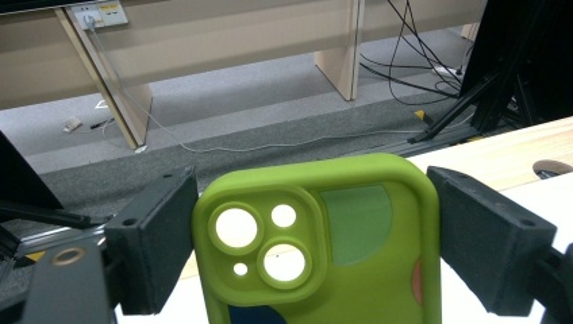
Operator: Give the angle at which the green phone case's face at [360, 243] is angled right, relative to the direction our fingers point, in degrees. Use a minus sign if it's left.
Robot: 0
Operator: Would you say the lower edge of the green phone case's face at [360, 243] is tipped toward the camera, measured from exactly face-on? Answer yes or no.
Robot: no
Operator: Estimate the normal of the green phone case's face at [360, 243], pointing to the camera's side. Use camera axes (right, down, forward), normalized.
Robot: [0.00, 0.14, -0.99]
